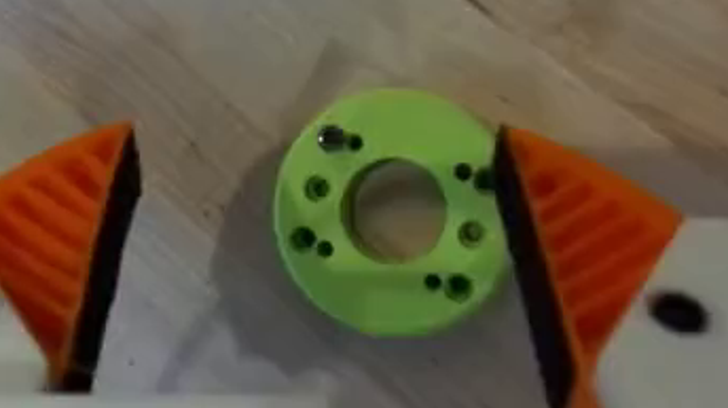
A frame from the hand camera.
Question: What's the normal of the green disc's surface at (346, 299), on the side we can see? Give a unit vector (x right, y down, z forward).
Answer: [-0.14, 0.01, -0.99]

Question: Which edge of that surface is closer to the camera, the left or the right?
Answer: right

